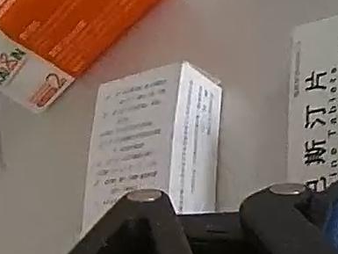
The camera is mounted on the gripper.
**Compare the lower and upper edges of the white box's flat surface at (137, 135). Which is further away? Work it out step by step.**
Normal (right, down, forward): [-0.69, -0.35, -0.64]
Result: Upper

